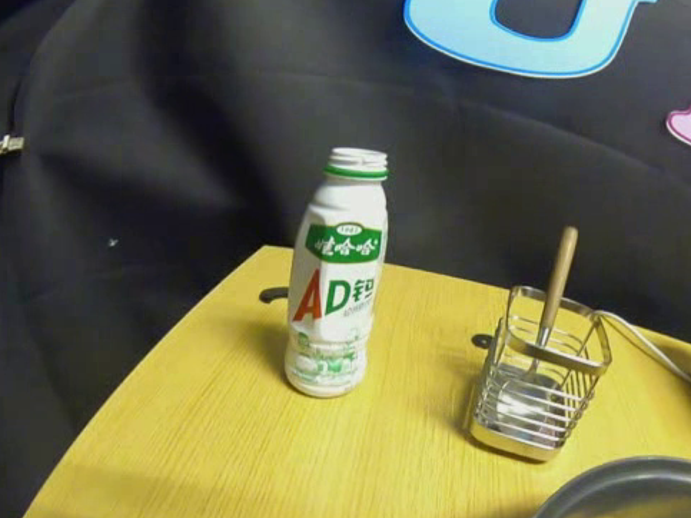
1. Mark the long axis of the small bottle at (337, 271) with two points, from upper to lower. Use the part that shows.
(361, 148) and (322, 397)
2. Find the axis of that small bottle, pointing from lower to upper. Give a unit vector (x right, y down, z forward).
[0.12, -0.97, -0.22]
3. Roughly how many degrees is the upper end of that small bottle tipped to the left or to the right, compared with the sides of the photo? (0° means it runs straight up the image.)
right by 9 degrees
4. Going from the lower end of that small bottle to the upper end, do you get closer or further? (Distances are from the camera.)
closer
